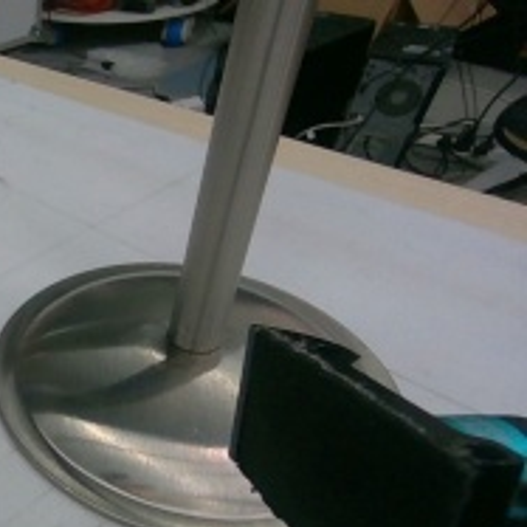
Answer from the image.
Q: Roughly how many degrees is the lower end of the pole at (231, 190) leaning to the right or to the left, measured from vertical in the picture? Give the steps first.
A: Ends: lower (191, 352); upper (279, 1)
Result: Left by 14°.
